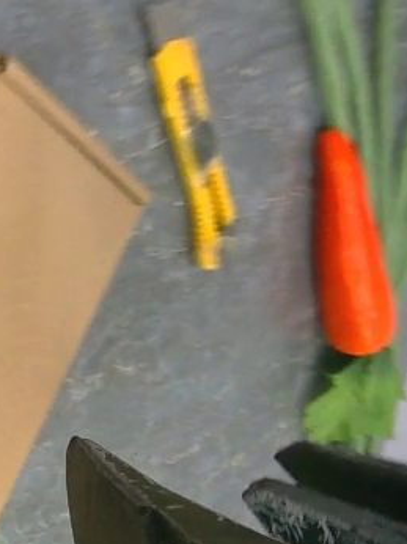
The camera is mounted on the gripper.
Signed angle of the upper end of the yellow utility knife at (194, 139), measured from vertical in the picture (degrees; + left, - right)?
14
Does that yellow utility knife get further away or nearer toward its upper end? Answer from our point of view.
Nearer.
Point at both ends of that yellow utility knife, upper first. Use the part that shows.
(159, 2) and (225, 266)
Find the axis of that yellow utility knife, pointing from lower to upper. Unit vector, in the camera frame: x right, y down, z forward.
x=-0.21, y=-0.74, z=-0.64
